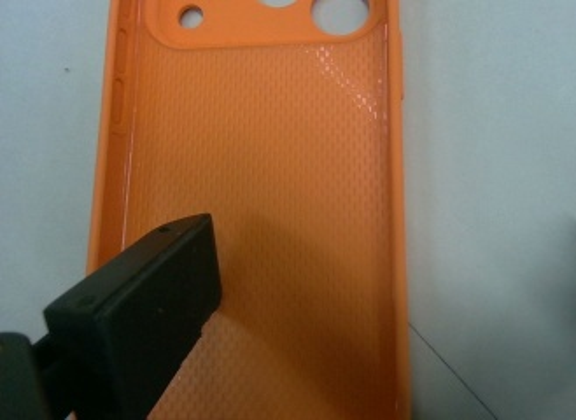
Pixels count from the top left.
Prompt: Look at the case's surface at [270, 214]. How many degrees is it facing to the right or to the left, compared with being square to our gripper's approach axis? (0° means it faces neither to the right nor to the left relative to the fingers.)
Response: 2 degrees to the left

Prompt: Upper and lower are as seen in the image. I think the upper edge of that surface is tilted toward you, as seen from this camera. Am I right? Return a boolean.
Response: false

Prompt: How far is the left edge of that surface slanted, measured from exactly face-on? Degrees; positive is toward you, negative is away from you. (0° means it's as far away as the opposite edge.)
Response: -16

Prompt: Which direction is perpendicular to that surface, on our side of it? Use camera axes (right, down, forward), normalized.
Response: (-0.24, -0.17, -0.96)

